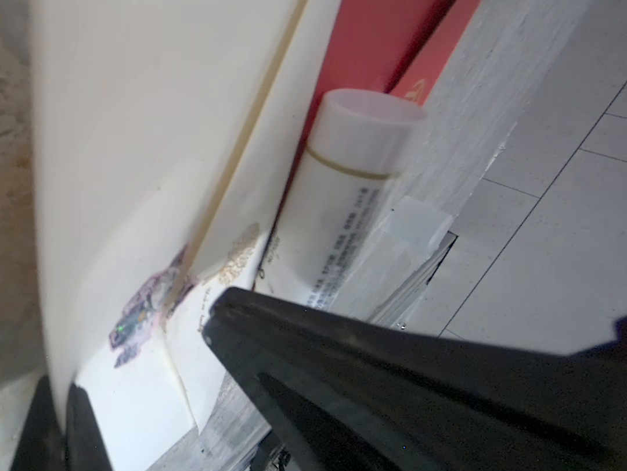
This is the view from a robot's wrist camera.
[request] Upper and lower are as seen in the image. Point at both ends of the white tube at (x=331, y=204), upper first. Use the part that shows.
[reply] (x=384, y=93) and (x=284, y=306)
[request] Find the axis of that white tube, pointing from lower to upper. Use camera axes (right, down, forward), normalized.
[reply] (0.34, -0.76, -0.56)
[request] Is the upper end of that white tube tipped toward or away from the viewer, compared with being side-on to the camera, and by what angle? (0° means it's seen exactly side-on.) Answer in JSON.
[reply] {"direction": "toward", "degrees": 32}
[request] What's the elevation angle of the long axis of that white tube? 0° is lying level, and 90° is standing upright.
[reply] 2°
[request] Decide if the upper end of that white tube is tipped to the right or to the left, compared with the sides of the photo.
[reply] Right
